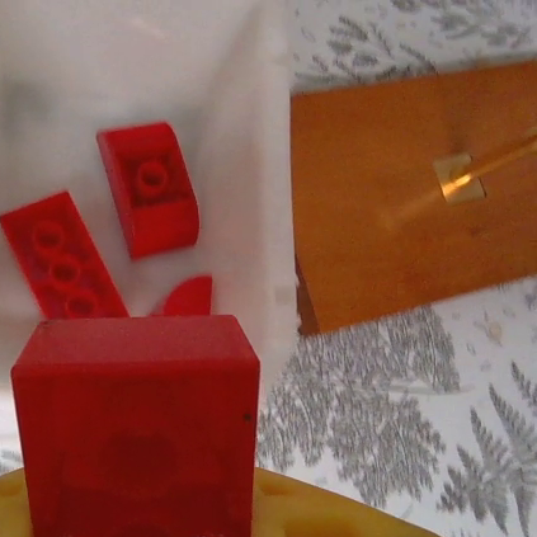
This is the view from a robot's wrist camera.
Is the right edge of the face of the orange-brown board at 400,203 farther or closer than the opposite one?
Farther
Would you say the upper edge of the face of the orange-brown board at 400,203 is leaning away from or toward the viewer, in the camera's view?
Away from the viewer
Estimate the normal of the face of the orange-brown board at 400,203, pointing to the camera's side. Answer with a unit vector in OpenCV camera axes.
x=0.42, y=-0.24, z=-0.87
